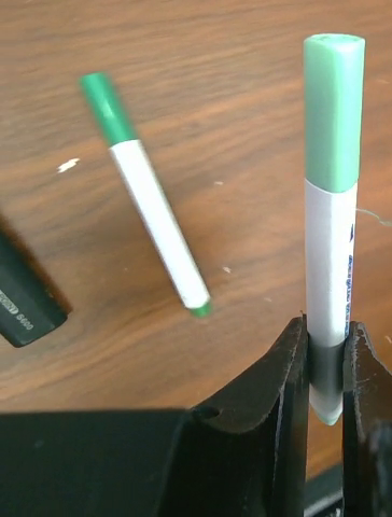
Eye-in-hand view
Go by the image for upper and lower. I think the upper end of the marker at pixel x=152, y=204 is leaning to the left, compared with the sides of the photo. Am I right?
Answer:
Yes.
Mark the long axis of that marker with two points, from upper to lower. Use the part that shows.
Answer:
x=92, y=73 and x=203, y=315
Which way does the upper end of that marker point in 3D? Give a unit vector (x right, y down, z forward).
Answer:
[-0.38, -0.90, -0.20]
